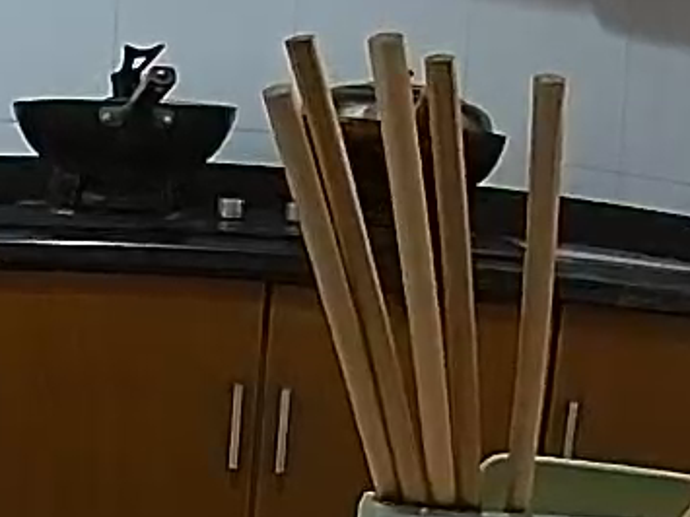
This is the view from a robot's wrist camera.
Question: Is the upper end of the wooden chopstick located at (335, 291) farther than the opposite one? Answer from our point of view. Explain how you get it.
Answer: Ends: upper (277, 84); lower (389, 499)
Axis, lower to upper (right, down, forward): x=-0.23, y=-0.89, z=-0.39
Result: No

